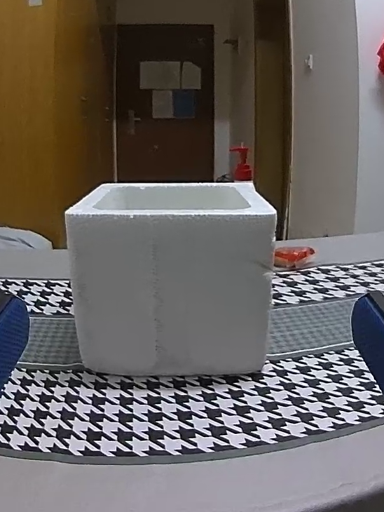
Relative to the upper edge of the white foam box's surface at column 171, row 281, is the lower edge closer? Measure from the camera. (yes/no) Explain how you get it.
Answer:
Normal (right, down, forward): x=0.04, y=0.32, z=-0.95
Result: No
